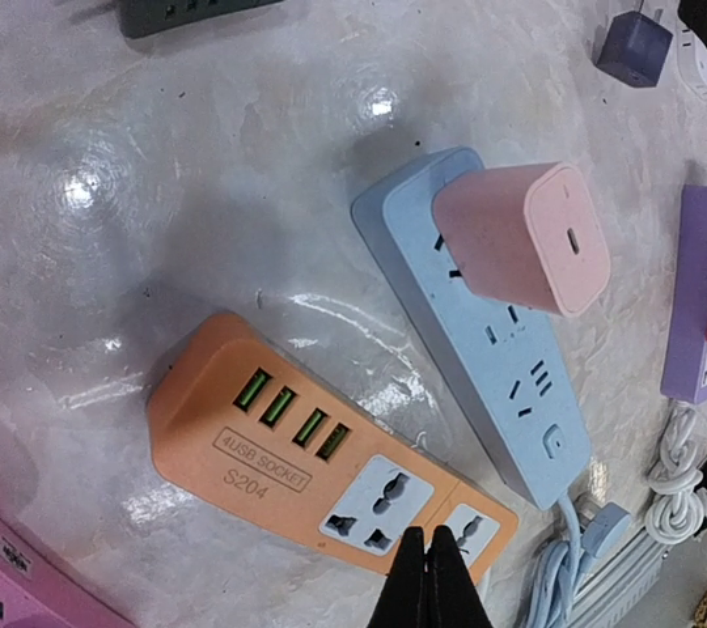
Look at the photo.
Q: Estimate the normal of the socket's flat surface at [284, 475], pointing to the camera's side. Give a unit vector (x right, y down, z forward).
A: (0.41, 0.19, -0.89)
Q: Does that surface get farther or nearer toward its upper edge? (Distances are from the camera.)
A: Nearer.
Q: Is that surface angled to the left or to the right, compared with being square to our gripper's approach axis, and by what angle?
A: To the right by 33°.
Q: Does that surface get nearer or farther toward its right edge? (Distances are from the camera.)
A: Farther.
